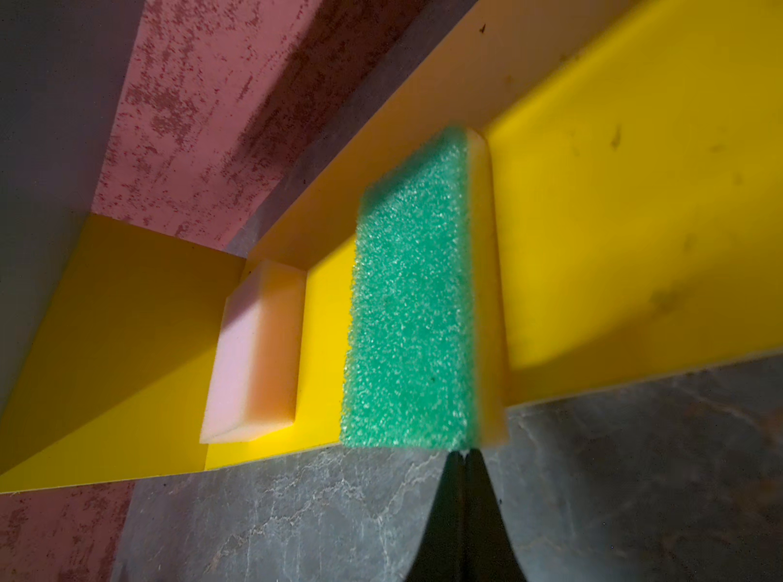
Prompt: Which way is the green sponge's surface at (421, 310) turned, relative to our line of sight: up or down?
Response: up

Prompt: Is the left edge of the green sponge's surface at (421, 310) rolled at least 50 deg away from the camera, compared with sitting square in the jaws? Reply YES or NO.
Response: NO

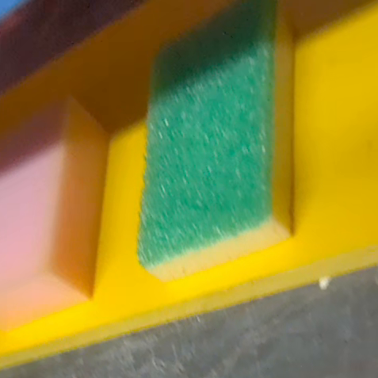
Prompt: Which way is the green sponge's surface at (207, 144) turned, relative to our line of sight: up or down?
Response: up

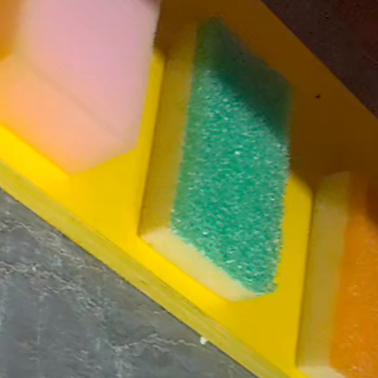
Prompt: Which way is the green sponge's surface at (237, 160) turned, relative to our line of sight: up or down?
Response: up

